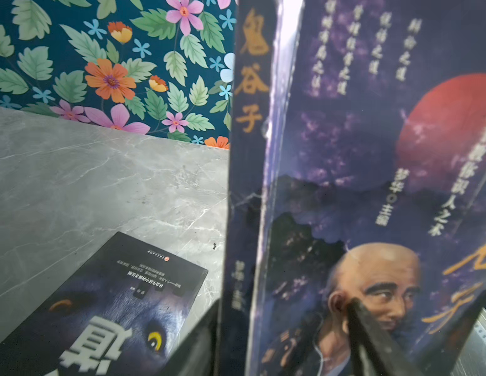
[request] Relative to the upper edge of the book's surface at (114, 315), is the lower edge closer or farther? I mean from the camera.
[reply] closer
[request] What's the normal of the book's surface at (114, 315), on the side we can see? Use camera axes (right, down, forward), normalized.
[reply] (0.32, -0.70, -0.64)
